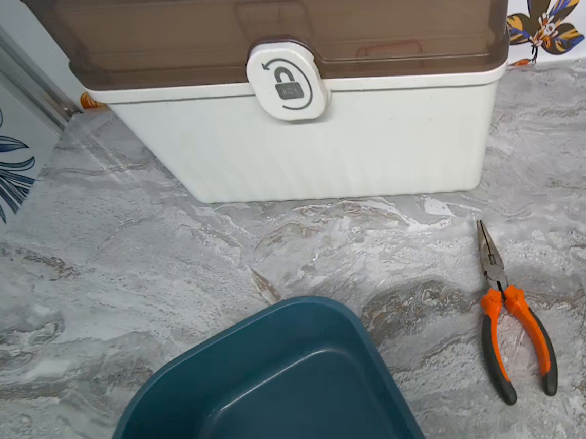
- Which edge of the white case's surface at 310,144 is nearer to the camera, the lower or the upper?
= upper
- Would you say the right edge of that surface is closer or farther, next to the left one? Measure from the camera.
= closer
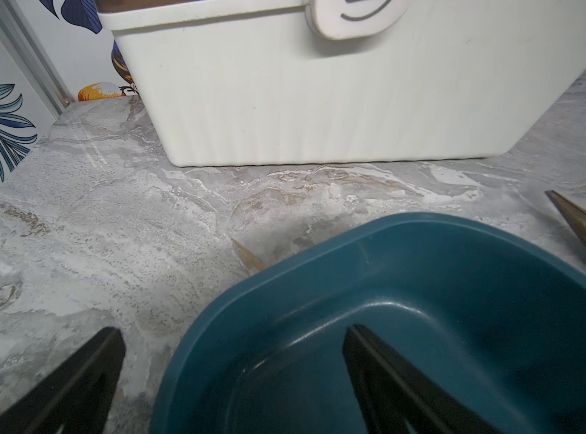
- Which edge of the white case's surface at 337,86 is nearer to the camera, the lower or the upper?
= upper
